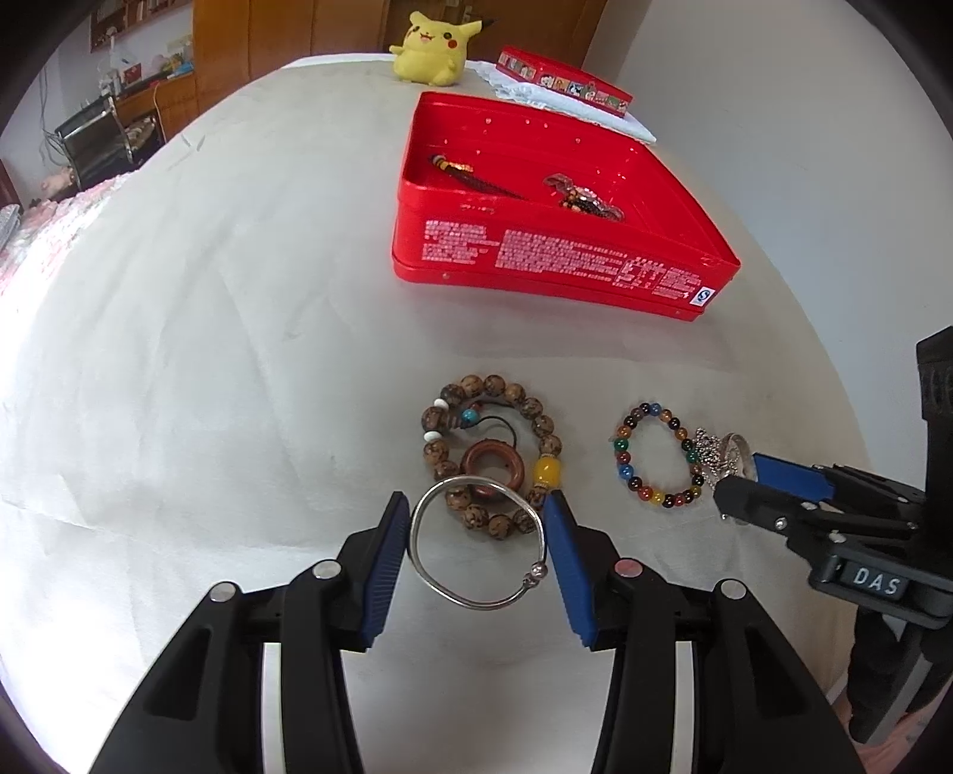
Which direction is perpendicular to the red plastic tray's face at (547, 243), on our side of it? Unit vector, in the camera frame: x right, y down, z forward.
x=0.07, y=0.85, z=-0.52
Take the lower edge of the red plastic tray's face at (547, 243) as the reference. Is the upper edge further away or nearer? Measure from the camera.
nearer
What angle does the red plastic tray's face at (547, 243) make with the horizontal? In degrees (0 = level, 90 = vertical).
89°
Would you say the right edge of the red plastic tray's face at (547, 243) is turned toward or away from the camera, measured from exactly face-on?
away from the camera
